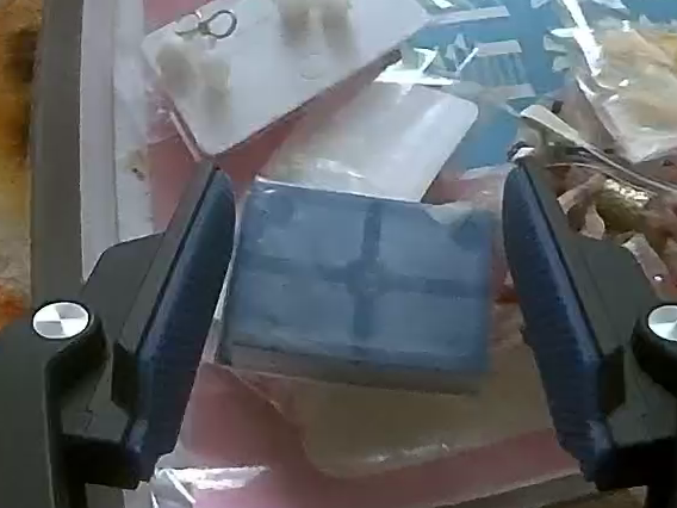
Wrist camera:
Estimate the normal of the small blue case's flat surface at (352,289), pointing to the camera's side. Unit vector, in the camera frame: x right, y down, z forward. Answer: [0.07, -0.28, -0.96]
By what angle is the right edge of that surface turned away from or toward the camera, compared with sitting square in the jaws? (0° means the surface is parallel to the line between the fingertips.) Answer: away from the camera by 5°
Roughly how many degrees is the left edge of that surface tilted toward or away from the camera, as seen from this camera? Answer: toward the camera by 5°
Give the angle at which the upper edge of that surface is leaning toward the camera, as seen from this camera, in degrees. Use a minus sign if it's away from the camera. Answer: -13
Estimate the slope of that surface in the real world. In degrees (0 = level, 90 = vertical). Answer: 2°
